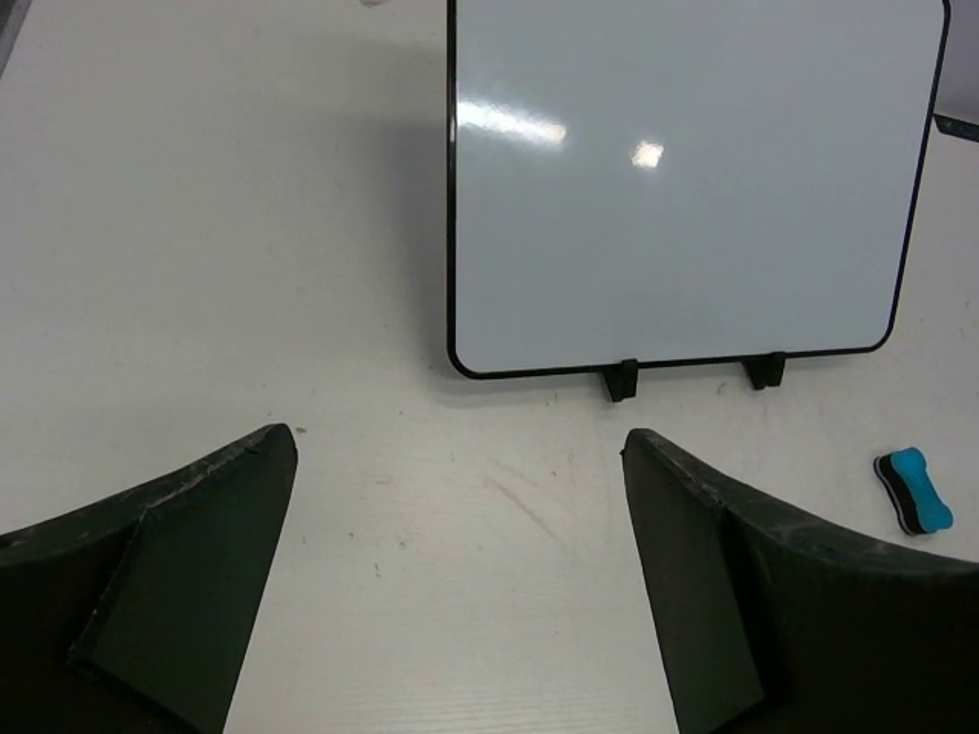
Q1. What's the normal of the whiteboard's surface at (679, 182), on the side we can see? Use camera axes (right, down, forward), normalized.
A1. x=0.30, y=0.27, z=-0.92

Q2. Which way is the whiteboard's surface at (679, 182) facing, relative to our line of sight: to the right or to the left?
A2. right

